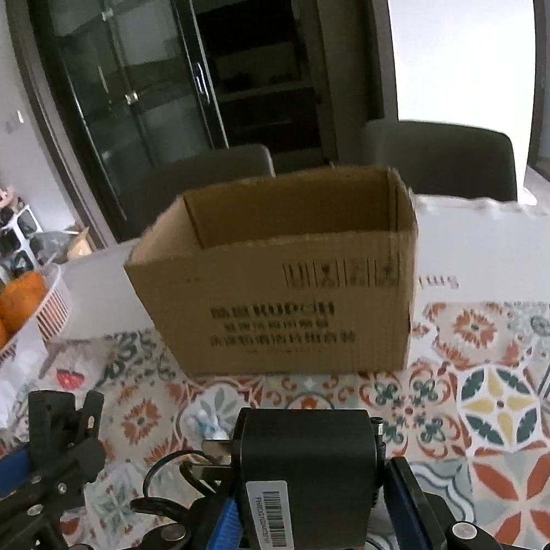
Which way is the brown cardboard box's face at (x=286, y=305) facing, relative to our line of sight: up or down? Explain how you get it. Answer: Normal (right, down, forward): [-0.16, 0.61, -0.78]
Result: Down.
